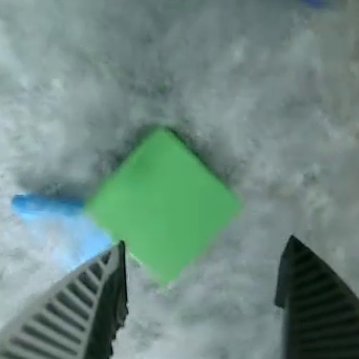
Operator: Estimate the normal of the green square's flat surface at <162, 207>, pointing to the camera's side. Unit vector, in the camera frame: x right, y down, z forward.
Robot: x=0.07, y=0.47, z=-0.88
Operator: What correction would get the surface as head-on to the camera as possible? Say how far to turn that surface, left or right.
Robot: Turn it 2 deg left.
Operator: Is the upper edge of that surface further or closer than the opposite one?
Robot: Closer.
